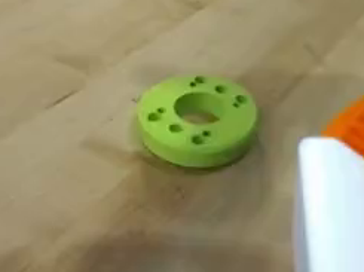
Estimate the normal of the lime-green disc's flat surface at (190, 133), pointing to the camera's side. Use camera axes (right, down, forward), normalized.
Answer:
(0.03, -0.72, -0.69)
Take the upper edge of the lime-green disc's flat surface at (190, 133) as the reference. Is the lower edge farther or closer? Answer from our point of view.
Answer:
Closer.
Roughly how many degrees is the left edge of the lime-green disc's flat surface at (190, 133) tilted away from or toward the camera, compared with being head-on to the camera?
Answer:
4 degrees toward the camera.
